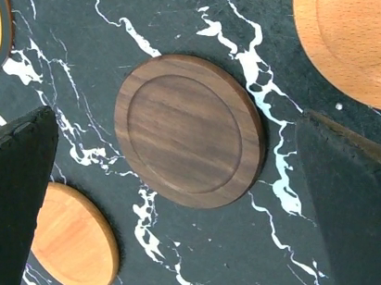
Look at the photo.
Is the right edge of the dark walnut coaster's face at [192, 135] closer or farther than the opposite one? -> Closer.
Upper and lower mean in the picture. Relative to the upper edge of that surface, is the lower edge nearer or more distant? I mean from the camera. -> More distant.
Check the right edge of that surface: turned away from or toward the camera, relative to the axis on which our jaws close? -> Toward.
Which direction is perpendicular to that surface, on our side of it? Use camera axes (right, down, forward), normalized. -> [-0.44, 0.43, -0.79]
